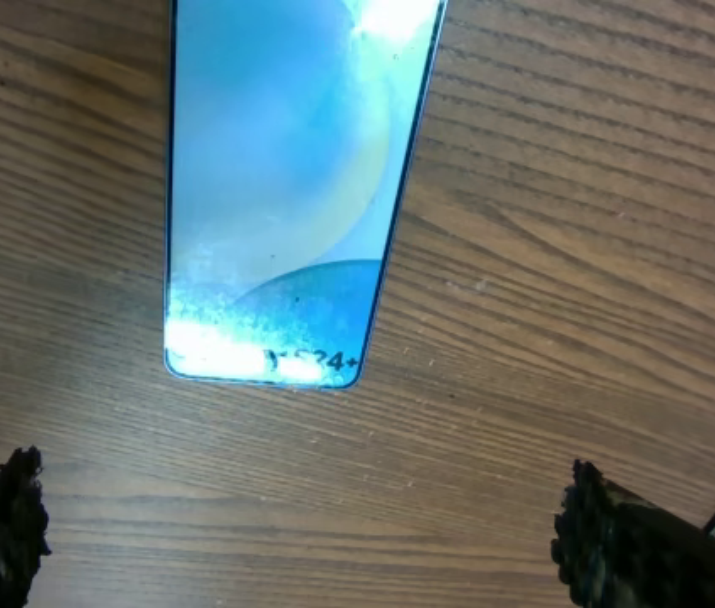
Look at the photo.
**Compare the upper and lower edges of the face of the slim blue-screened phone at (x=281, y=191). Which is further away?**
Lower.

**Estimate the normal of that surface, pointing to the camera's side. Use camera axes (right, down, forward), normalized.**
(0.12, 0.49, -0.87)

